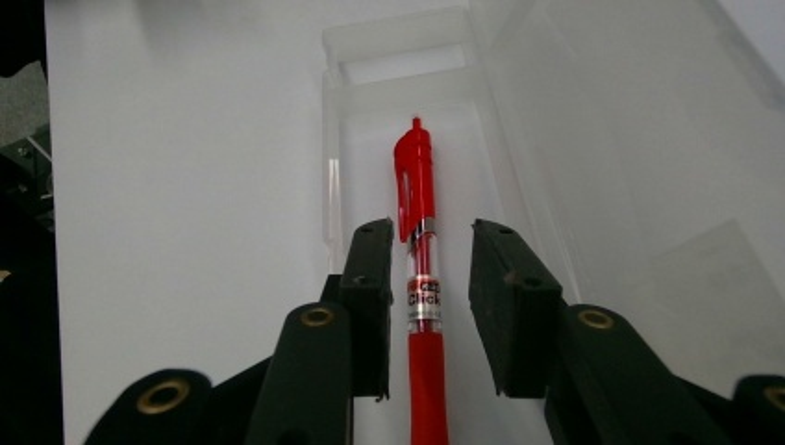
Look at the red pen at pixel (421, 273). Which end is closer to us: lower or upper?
Lower
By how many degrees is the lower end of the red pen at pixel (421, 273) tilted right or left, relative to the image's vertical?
4° right
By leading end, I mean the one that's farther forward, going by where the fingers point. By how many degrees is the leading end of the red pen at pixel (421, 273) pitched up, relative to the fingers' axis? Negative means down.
44
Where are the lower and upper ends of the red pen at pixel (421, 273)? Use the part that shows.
(432, 444) and (410, 118)
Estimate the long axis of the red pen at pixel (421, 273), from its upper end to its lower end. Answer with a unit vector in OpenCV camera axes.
(0.03, 0.88, -0.48)
